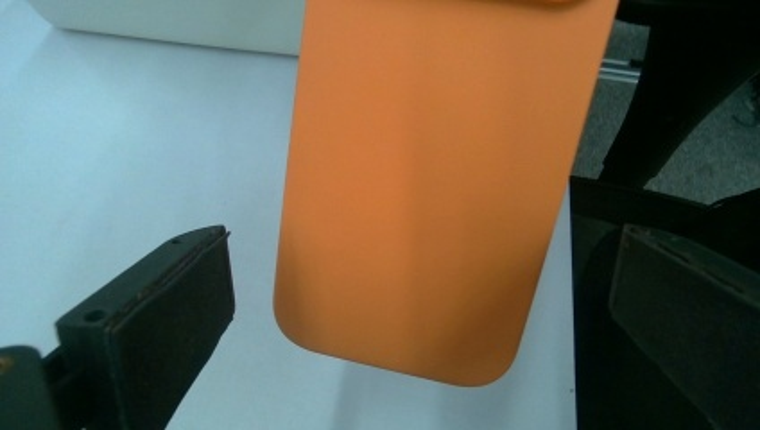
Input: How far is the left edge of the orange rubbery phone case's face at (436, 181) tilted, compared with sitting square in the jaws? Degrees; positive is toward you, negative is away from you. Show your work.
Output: Normal (right, down, forward): x=-0.12, y=0.21, z=-0.97
Line between the fingertips: x=1.00, y=0.00, z=0.00
Result: -7
